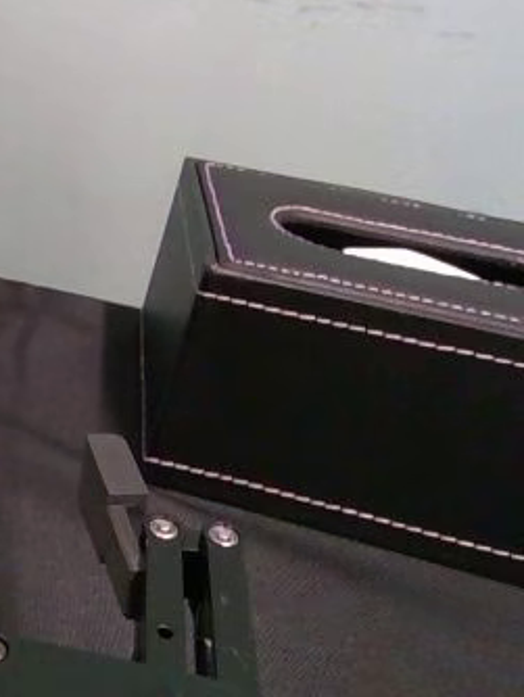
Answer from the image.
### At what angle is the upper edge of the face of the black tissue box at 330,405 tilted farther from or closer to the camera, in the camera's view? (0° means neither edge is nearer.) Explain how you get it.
Normal (right, down, forward): x=0.11, y=0.51, z=-0.86
Result: closer to the camera by 34°

